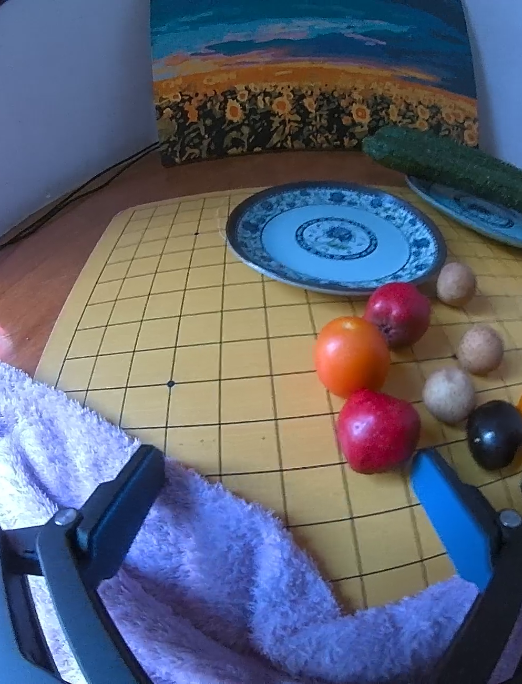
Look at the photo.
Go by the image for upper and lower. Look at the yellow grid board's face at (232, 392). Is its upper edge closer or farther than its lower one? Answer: Farther.
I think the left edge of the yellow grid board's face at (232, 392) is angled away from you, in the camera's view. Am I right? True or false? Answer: True.
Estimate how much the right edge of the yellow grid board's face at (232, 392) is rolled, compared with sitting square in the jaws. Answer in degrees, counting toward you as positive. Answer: 2
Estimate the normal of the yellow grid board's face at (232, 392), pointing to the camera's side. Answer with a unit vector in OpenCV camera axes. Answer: (-0.08, -0.65, -0.76)
